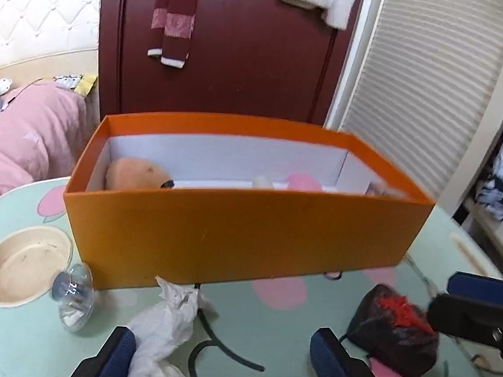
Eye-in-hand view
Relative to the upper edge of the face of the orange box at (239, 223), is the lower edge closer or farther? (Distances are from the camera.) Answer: farther
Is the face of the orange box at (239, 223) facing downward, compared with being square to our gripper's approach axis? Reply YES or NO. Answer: YES
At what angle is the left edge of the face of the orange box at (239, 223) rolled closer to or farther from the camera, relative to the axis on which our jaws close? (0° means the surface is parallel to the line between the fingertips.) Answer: 11° closer to the camera
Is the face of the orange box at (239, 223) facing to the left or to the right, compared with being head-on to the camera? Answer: to the right
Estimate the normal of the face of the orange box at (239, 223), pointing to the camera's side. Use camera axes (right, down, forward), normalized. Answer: [0.27, 0.55, -0.79]
